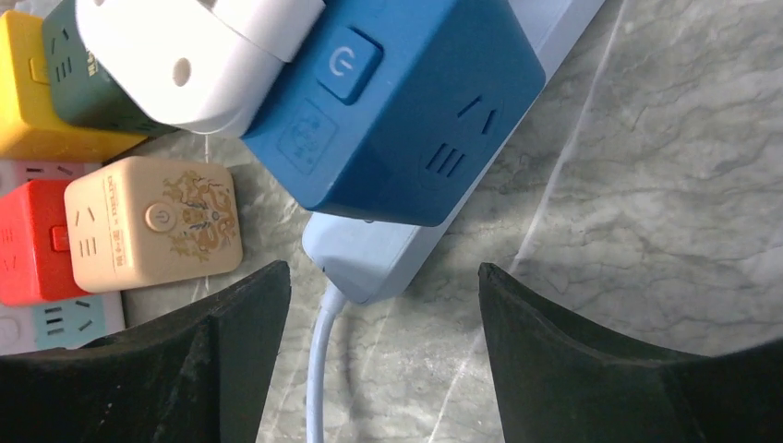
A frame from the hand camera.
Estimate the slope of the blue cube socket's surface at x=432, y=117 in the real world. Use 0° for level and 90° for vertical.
81 degrees.

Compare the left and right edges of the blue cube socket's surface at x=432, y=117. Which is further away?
The right edge.

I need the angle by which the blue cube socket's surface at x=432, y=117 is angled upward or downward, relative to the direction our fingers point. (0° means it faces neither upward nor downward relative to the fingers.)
Downward by 3 degrees.

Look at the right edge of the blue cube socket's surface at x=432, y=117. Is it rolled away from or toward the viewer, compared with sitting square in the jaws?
Away from the viewer.

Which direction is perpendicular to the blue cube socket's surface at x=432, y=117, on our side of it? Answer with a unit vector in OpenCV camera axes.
x=0.62, y=0.62, z=-0.48

